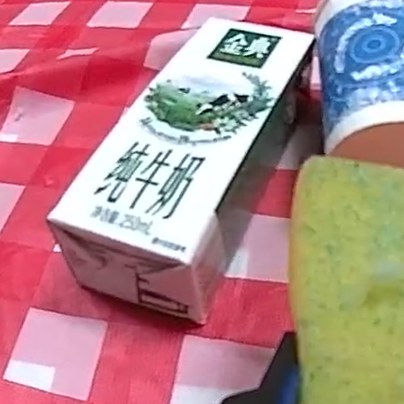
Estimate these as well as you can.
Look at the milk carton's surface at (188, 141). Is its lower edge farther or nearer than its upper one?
nearer
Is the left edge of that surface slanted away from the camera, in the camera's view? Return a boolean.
true
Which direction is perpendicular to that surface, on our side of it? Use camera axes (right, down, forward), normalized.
x=-0.10, y=-0.68, z=-0.73
